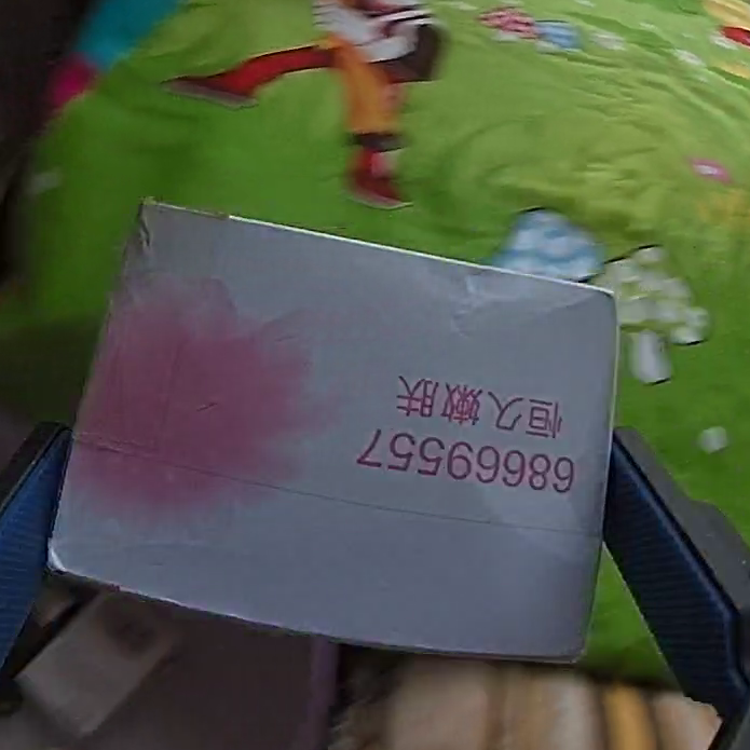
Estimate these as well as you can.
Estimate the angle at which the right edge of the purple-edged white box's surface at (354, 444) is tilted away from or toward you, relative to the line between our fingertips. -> away by 1°
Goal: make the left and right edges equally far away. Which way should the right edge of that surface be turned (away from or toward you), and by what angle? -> turn it toward me by 3°
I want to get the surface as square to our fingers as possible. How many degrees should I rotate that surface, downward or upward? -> turn it down by 39°
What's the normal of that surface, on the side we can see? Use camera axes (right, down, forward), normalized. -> [0.09, -0.22, -0.97]
